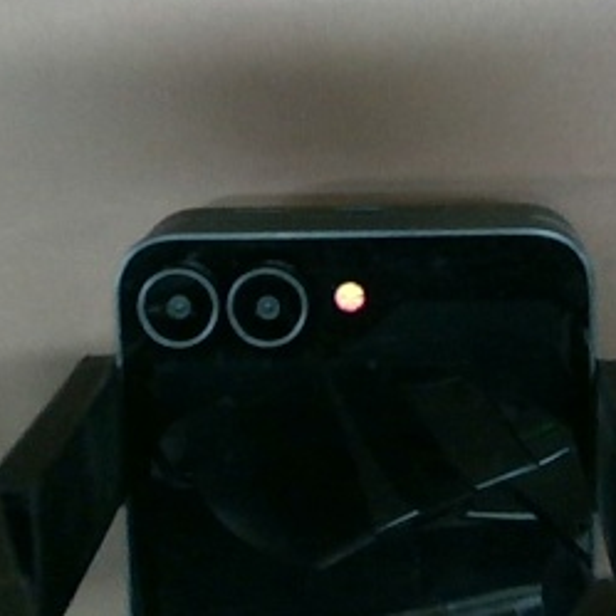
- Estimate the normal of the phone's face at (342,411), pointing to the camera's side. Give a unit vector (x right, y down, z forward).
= x=-0.12, y=0.28, z=-0.95
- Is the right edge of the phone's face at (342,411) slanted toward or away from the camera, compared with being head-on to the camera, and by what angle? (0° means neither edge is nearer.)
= Toward the camera by 5 degrees
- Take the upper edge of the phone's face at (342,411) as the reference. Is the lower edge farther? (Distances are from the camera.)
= Yes
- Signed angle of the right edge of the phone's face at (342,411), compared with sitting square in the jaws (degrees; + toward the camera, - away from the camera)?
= 0
